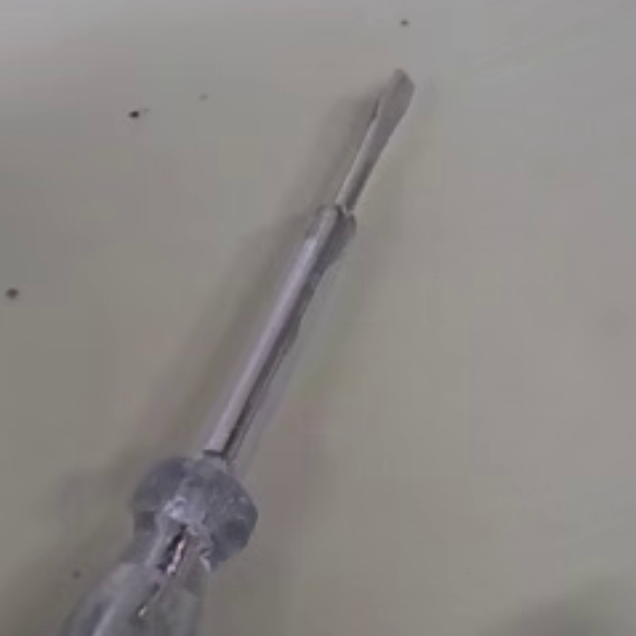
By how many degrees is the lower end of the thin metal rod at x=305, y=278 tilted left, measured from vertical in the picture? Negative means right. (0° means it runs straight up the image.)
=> 26
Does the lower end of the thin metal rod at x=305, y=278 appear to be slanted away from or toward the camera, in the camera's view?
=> toward
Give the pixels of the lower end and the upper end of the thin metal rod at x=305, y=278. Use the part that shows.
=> x=217, y=459 and x=405, y=74
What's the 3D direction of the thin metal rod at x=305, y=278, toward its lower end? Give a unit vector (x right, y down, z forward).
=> x=-0.36, y=0.76, z=-0.55
